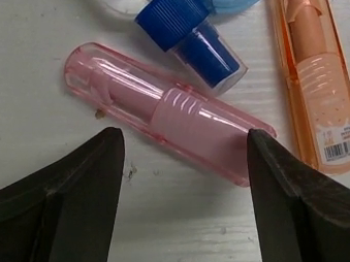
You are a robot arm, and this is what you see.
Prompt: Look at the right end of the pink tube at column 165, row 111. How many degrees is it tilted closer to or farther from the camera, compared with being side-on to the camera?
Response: 5° farther.

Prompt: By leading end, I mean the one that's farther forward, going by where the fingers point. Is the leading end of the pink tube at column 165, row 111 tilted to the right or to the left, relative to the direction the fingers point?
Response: Left.

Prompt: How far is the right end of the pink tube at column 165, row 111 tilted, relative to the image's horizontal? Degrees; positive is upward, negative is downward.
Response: -28

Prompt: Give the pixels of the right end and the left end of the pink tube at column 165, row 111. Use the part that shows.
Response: column 261, row 161 and column 67, row 59

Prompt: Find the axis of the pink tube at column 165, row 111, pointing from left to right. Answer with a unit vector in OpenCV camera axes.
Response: x=0.88, y=0.46, z=0.12

